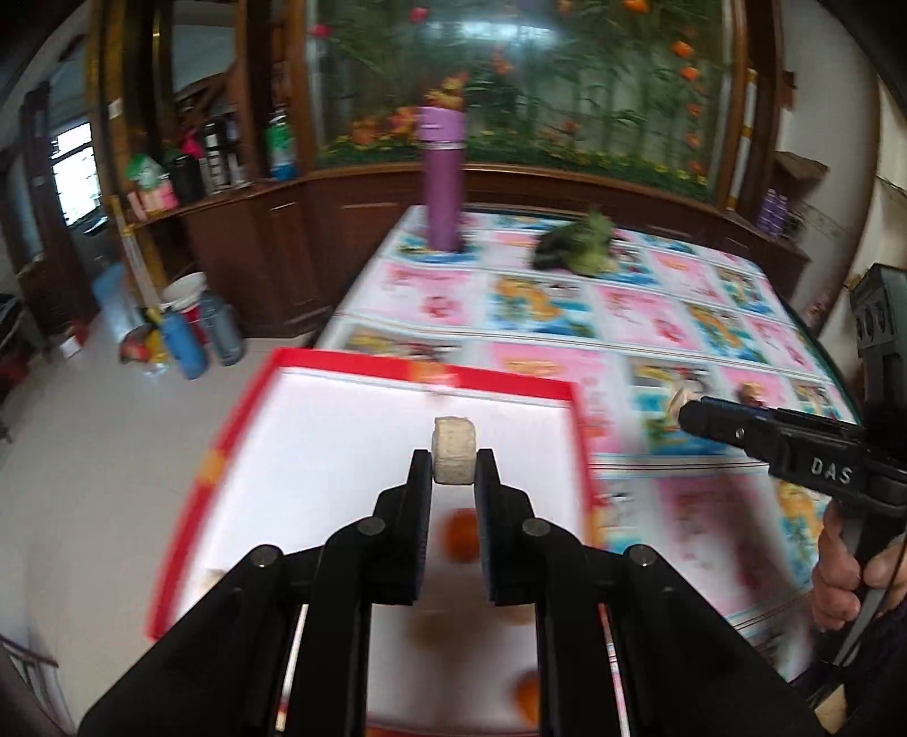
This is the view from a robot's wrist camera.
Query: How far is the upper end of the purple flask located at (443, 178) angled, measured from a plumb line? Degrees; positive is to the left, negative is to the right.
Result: 3
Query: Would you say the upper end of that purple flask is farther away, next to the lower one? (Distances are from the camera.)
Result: no
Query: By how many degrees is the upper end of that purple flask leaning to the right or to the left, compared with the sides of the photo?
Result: 1° left
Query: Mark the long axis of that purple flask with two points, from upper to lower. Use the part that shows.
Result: (442, 106) and (444, 251)
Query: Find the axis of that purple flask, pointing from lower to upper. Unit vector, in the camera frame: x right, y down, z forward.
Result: [0.00, -0.71, -0.70]
